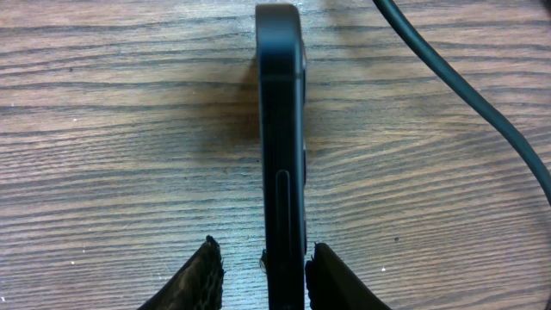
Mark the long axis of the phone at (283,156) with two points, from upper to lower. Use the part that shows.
(277,4) and (289,309)
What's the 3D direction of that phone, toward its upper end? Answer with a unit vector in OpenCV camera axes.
[-0.04, -0.98, -0.18]
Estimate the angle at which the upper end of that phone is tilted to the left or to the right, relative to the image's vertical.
2 degrees left
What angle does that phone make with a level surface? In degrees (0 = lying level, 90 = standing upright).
5 degrees
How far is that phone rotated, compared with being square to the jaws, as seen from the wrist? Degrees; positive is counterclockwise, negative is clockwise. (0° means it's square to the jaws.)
3
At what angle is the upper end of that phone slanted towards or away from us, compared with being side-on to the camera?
14 degrees towards
